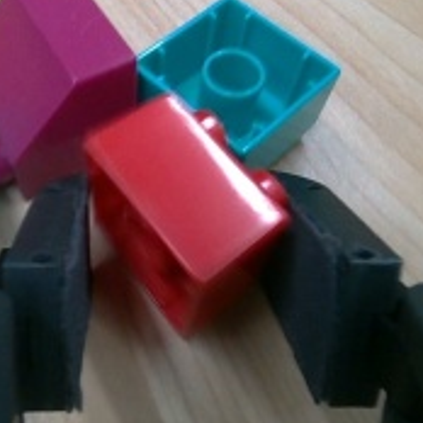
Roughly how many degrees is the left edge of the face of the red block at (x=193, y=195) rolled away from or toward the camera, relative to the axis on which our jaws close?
toward by 1°
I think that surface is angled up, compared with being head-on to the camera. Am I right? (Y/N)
Y
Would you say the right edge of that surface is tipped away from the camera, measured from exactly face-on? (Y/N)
Y
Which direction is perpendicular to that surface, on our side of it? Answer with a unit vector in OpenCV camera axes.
x=0.16, y=-0.42, z=-0.89
